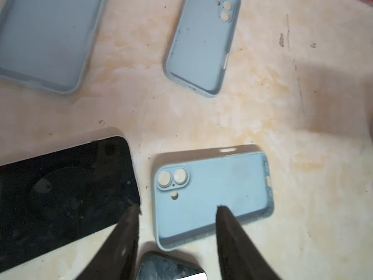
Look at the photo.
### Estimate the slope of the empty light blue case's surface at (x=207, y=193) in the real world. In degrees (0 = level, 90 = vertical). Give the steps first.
Normal (right, down, forward): [0.40, -0.04, -0.91]
Up: [0.41, -0.04, -0.91]
Result: 0°

